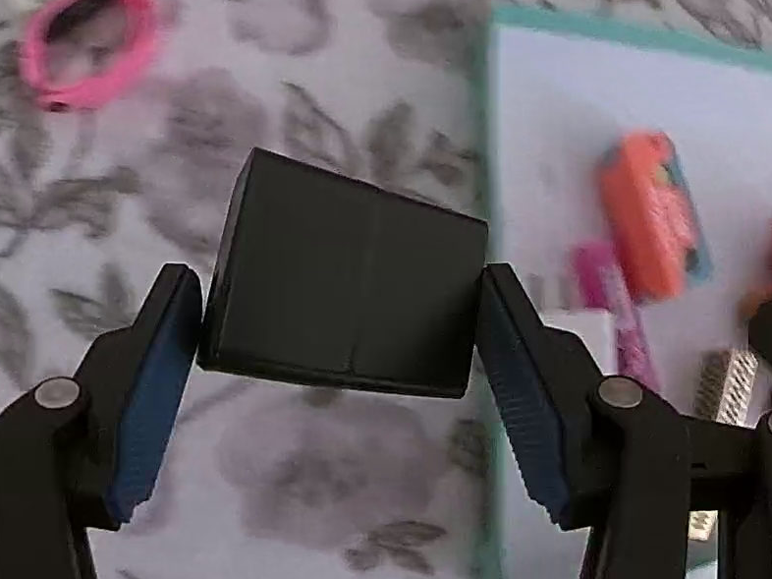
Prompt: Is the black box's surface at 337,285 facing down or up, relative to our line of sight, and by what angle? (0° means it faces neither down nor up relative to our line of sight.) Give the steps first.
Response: Normal (right, down, forward): (0.30, -0.07, -0.95)
Result: up by 5°

